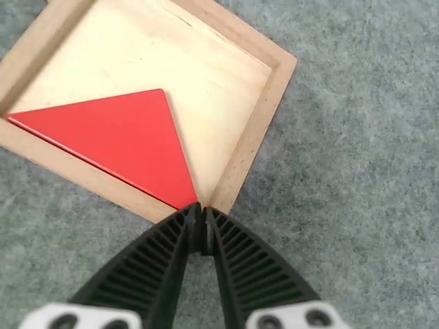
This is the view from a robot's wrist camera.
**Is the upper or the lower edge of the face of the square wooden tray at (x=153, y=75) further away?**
the upper edge

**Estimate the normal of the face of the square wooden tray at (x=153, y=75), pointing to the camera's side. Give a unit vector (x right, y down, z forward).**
[0.30, -0.18, -0.94]

